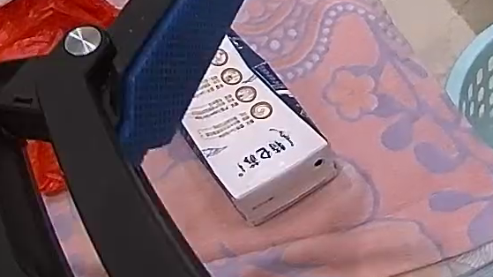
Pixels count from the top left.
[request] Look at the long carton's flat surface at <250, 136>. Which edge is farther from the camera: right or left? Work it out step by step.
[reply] Normal (right, down, forward): x=-0.21, y=-0.59, z=-0.78
Result: left
